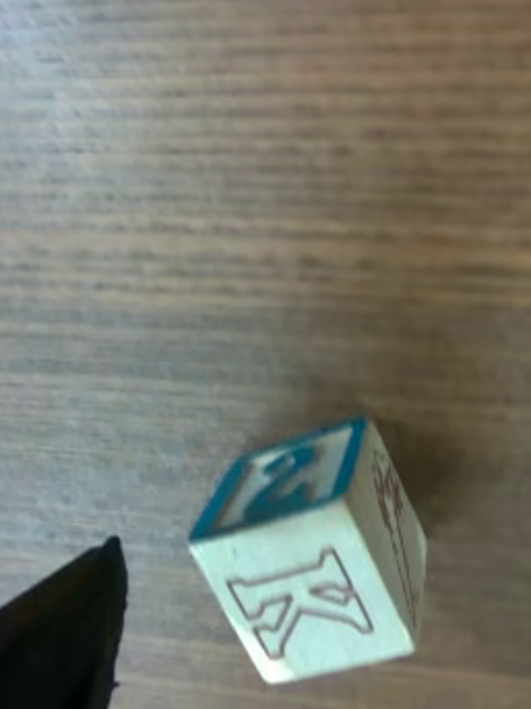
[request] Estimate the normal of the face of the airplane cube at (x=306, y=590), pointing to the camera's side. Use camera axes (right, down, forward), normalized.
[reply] x=-0.23, y=0.27, z=-0.94
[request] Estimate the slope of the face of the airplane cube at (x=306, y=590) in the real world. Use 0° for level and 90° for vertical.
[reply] 6°.
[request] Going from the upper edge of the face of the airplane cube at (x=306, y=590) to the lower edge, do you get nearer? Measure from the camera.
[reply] No.
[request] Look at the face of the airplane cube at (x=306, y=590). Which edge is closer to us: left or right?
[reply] Right.
